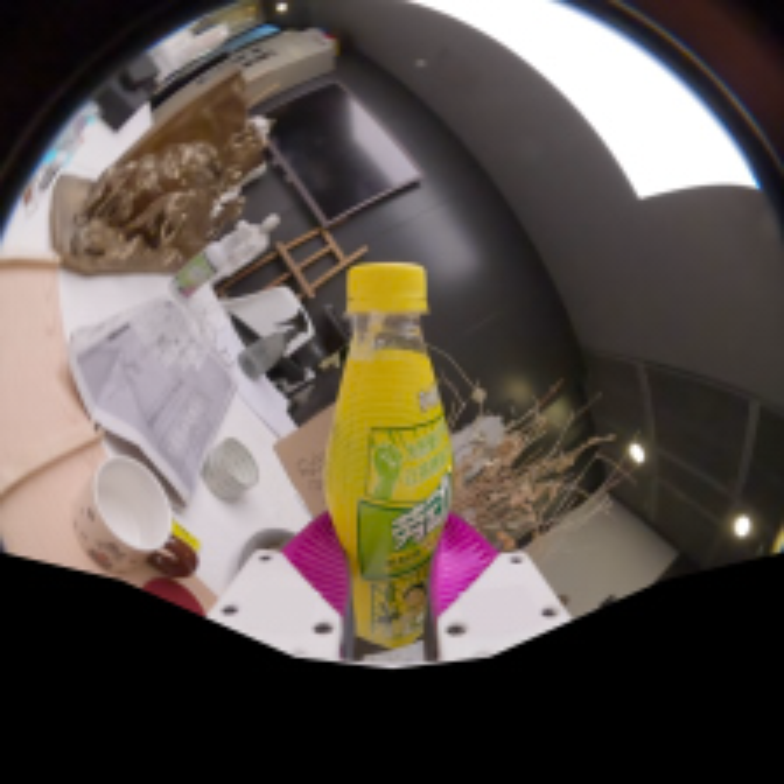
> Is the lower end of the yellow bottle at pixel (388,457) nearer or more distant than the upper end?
more distant
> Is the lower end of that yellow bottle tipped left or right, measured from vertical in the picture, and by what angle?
2° right
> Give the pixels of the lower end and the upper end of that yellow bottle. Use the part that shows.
(396,646) and (382,263)
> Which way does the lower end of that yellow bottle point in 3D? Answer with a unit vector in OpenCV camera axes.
(0.03, 0.99, 0.12)
